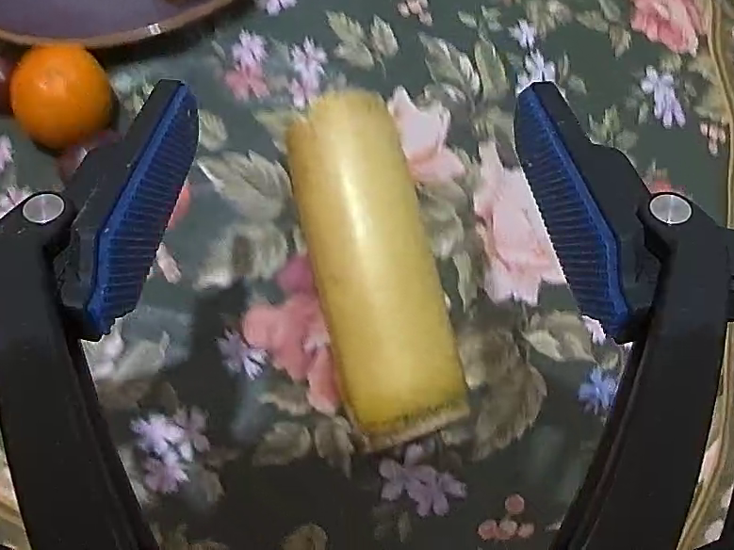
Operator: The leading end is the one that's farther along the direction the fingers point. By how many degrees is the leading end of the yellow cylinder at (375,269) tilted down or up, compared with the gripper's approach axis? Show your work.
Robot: Ends: upper (332,93); lower (420,440)
Axis, lower to upper (right, down, forward): x=-0.23, y=-0.96, z=0.13
Fingers: x=-0.02, y=-0.73, z=0.68
Result: Up by 35 degrees
